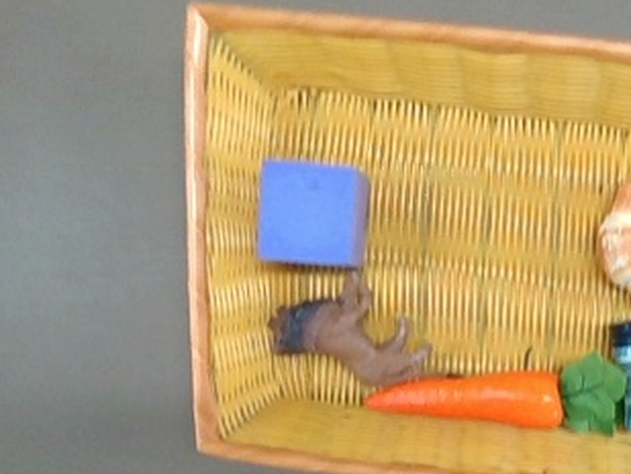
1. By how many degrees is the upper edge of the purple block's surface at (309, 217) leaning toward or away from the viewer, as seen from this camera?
away by 6 degrees
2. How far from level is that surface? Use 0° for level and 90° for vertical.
2 degrees
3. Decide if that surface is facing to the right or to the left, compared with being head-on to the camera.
left
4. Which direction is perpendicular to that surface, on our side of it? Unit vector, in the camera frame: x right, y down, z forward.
x=-0.25, y=-0.08, z=-0.97
